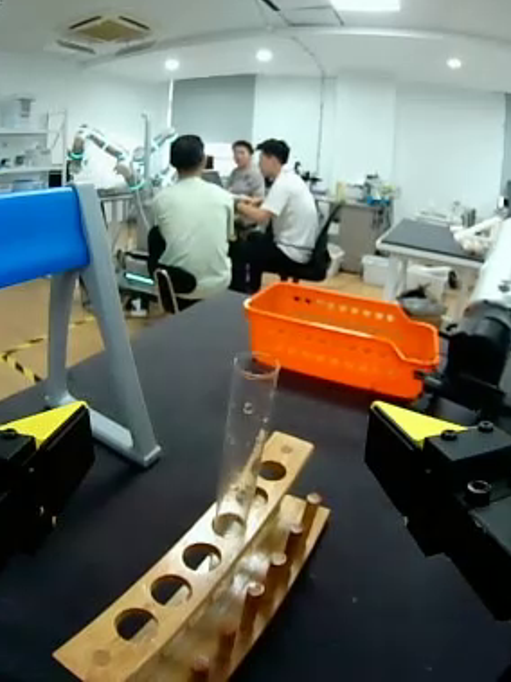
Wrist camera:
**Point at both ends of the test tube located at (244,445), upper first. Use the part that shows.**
(257,353) and (229,536)

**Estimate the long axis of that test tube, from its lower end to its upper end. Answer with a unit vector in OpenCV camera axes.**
(0.11, -0.87, -0.47)

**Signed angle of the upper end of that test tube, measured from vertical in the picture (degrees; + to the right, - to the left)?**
9

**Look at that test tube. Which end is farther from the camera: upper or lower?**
lower

